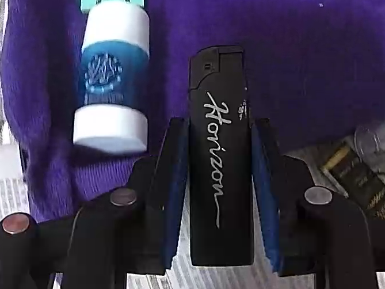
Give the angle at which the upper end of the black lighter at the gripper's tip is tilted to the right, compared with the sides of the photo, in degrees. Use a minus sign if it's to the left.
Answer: -3
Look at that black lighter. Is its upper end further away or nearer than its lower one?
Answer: further away
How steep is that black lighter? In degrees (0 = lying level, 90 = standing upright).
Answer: 6 deg
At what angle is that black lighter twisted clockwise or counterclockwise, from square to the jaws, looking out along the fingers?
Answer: 3 deg counterclockwise
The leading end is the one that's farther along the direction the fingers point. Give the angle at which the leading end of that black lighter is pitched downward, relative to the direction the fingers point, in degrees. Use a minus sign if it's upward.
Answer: -48
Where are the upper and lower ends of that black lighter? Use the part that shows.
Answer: (x=215, y=47) and (x=225, y=266)
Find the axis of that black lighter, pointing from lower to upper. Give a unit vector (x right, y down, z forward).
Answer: (-0.02, -0.98, 0.18)
